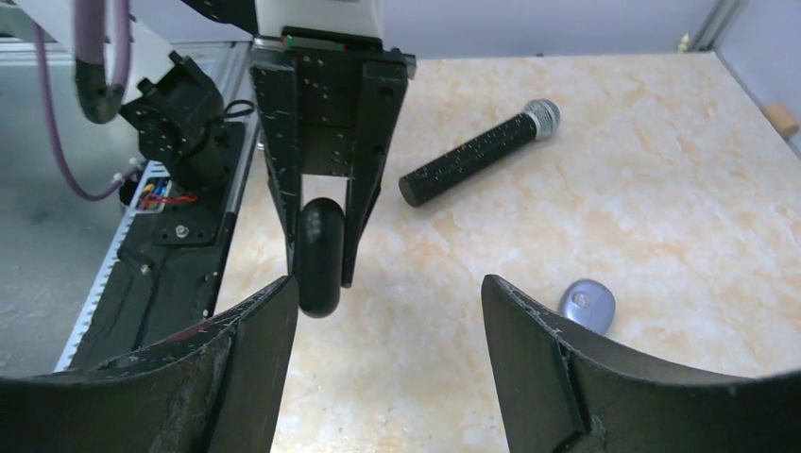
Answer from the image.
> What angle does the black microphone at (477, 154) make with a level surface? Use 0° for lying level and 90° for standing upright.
2°
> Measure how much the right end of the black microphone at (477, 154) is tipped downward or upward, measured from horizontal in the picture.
29° upward
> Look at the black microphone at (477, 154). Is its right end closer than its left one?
No
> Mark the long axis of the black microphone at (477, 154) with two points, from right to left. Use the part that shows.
(558, 109) and (403, 196)
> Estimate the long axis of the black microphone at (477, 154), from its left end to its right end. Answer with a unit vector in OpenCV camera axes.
(0.83, -0.49, 0.29)
